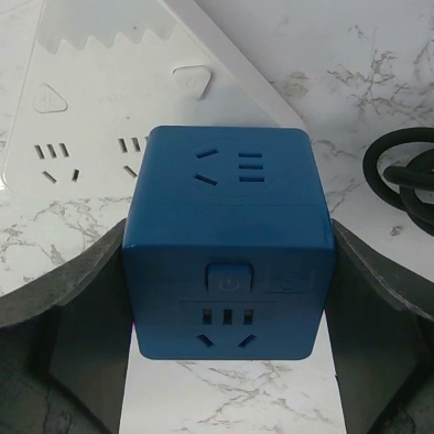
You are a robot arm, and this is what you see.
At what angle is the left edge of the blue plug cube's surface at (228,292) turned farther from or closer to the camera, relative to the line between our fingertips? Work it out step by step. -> Normal (right, down, forward): (-0.01, 0.64, -0.77)
Line between the fingertips: (1.00, 0.00, -0.04)
Result: 1 degree closer
